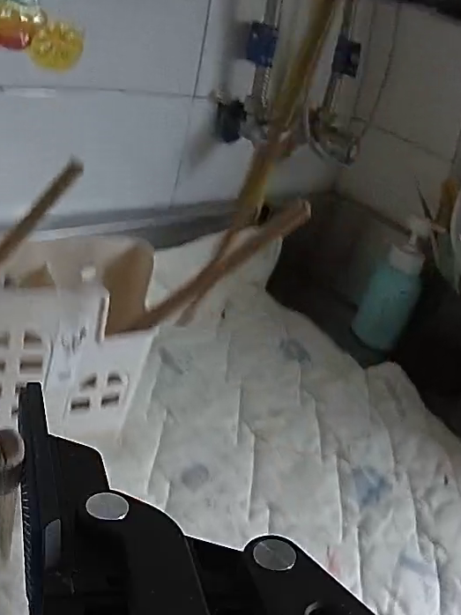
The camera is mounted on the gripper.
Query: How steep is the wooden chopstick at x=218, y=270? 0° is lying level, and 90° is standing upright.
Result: 54 degrees.
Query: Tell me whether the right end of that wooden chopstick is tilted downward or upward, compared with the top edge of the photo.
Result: Upward.
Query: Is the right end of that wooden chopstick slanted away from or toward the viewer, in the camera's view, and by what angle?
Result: Toward the viewer by 19 degrees.
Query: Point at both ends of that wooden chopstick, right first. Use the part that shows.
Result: x=308, y=203 and x=124, y=335
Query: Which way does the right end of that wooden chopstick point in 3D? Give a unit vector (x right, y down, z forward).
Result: x=0.80, y=-0.51, z=-0.32
